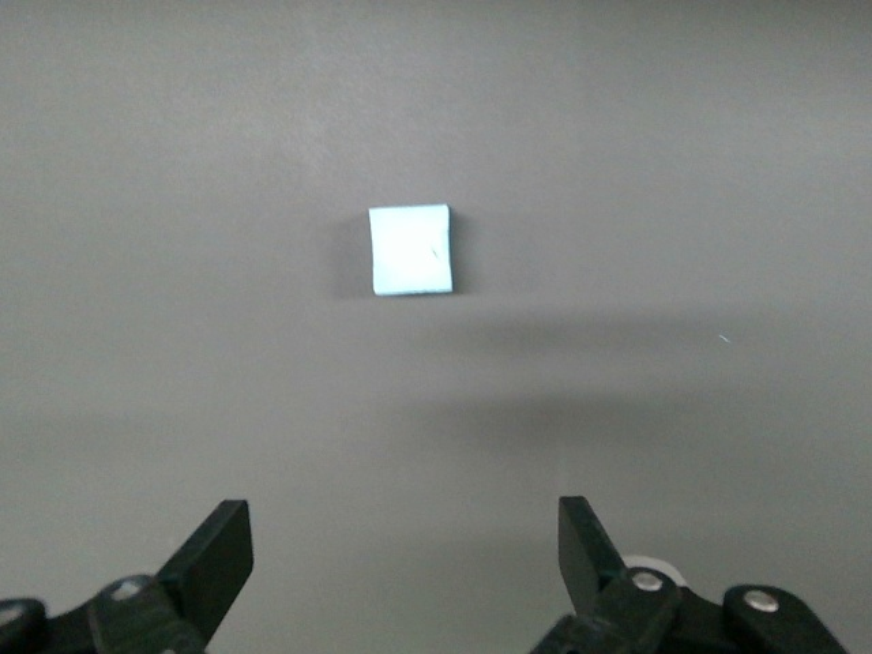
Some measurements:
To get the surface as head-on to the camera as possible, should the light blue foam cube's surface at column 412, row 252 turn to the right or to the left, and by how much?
turn it 4 deg right
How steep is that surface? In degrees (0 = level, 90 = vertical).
1 deg
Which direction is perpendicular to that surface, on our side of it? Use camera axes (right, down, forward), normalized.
x=-0.02, y=0.23, z=-0.97
